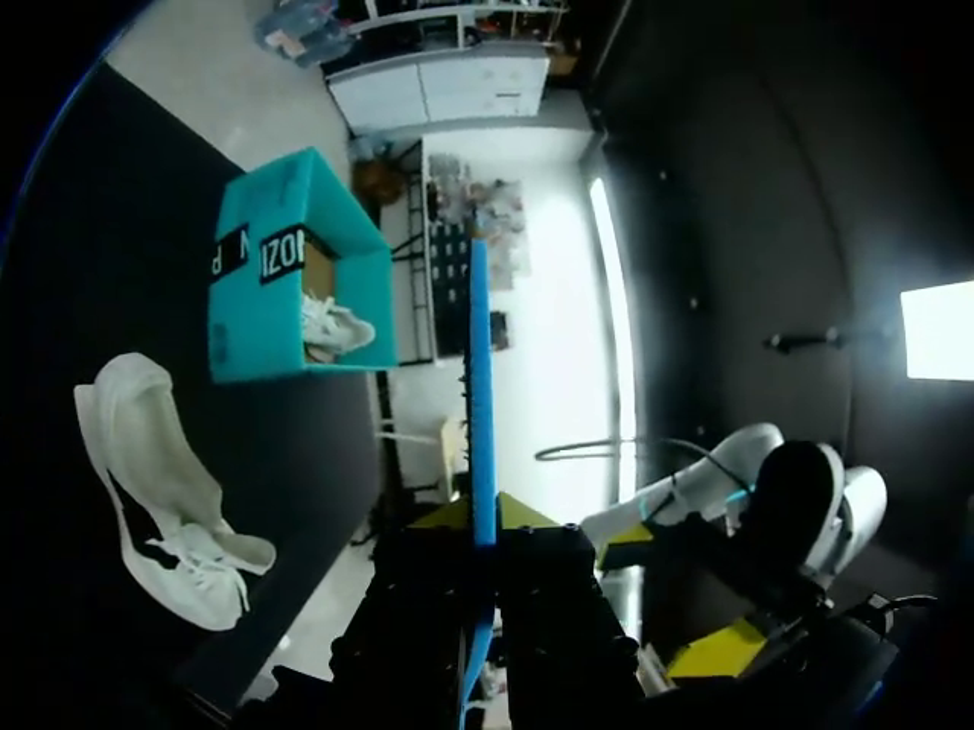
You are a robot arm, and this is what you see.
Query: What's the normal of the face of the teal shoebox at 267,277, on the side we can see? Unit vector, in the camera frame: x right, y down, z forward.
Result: x=0.01, y=0.01, z=-1.00
